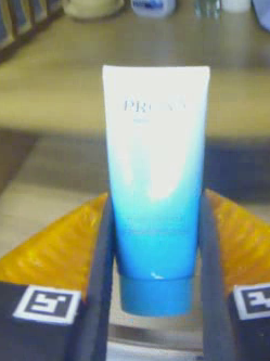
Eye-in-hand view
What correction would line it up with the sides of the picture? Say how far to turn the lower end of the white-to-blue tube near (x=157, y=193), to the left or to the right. 0 degrees
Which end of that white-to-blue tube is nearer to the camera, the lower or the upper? Upper
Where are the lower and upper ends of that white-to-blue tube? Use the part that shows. (x=158, y=317) and (x=156, y=66)
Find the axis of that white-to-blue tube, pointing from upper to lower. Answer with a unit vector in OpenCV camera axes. (0.01, 0.94, 0.33)
